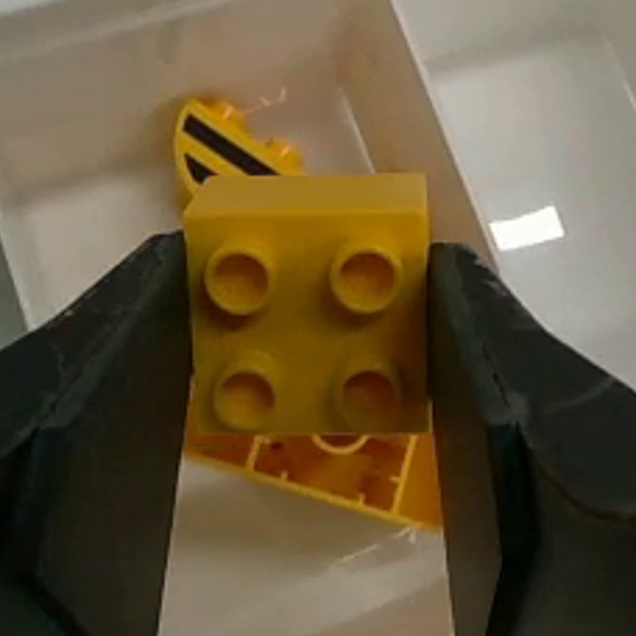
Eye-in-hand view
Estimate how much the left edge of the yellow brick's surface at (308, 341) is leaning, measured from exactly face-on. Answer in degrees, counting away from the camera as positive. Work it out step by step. Normal (right, down, forward): x=-0.08, y=0.32, z=-0.95
Result: 5
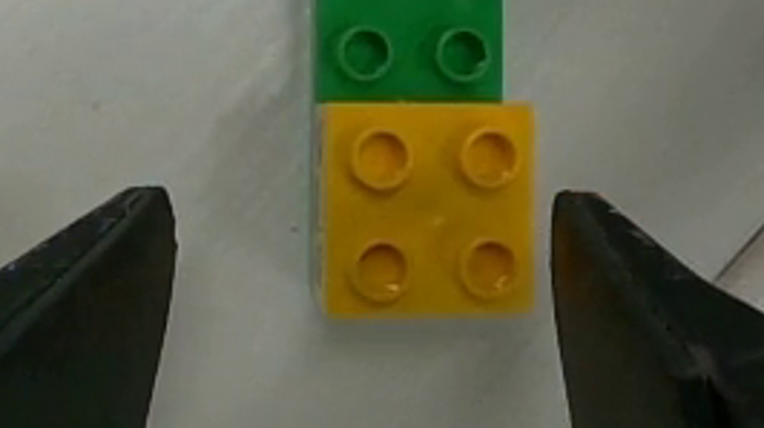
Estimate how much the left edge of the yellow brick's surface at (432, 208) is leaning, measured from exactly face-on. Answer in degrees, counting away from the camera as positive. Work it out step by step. Normal (right, down, forward): x=0.09, y=0.10, z=-0.99
Result: -8
